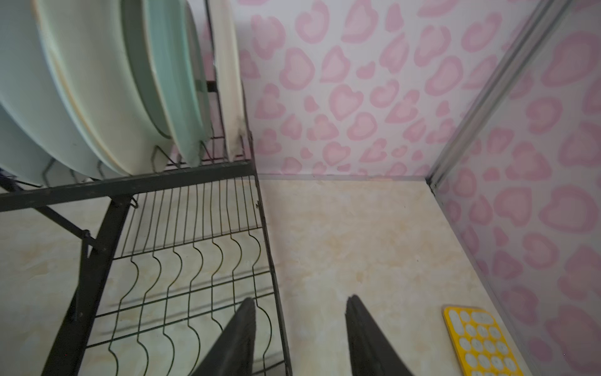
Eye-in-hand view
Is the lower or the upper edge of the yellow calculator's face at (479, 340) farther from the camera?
upper
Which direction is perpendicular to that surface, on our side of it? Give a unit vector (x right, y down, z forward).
x=0.05, y=-0.72, z=-0.70
